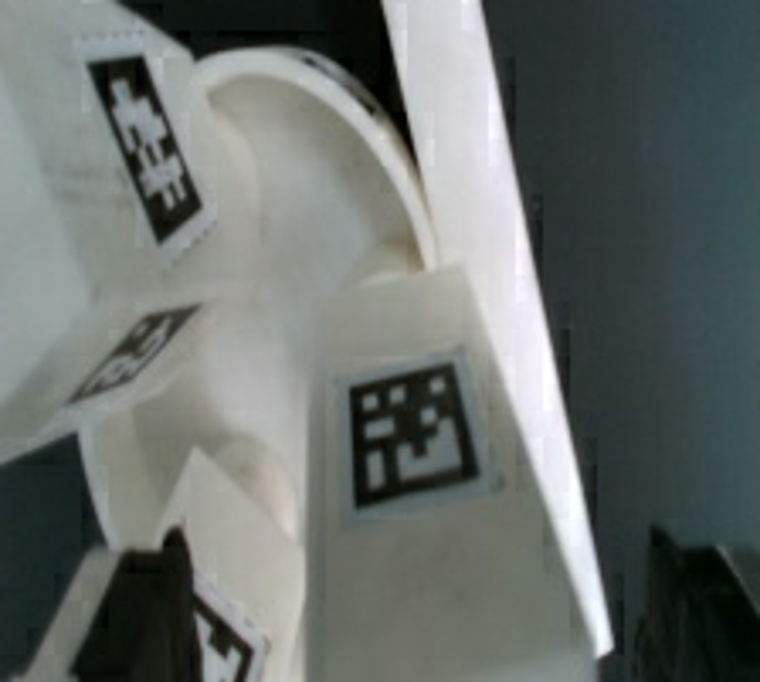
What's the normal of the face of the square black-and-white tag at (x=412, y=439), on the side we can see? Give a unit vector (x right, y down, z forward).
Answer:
[-0.13, -0.85, -0.50]
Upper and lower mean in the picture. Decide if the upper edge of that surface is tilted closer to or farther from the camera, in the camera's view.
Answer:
Farther
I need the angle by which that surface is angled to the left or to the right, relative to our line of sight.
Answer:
Left by 9°
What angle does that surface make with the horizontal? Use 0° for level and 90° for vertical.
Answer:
78°
